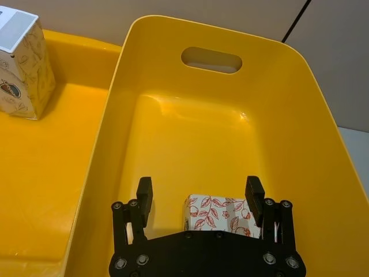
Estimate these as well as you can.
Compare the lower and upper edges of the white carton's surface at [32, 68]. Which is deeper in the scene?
Lower.
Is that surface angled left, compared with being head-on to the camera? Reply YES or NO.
NO
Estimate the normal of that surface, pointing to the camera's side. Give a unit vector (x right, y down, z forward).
x=0.96, y=0.19, z=0.20
